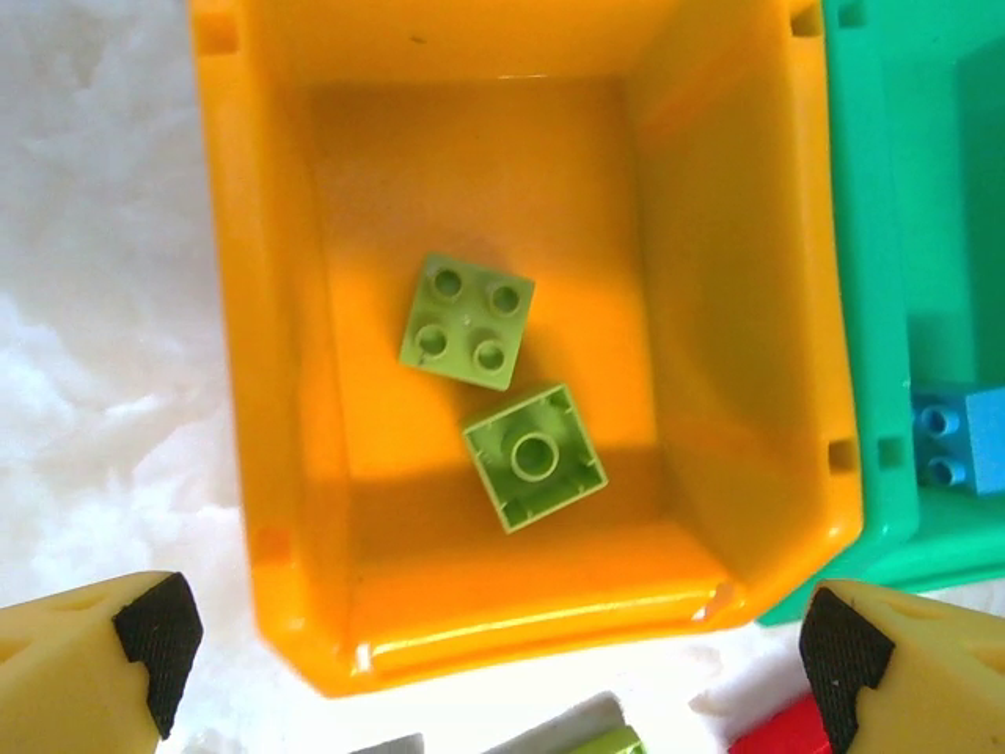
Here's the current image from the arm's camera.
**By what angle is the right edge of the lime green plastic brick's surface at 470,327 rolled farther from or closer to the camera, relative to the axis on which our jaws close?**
8° farther from the camera.

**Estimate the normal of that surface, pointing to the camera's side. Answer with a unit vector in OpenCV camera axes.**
(0.15, 0.02, -0.99)

